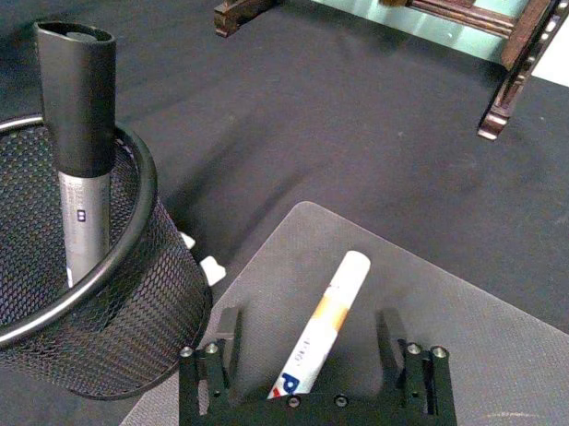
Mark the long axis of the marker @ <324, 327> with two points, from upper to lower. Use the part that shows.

<361, 253> and <283, 408>

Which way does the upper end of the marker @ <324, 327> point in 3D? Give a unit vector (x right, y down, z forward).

(0.49, -0.69, 0.53)

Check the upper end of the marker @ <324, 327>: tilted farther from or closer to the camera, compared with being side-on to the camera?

Farther

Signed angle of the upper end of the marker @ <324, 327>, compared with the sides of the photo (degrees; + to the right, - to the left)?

27

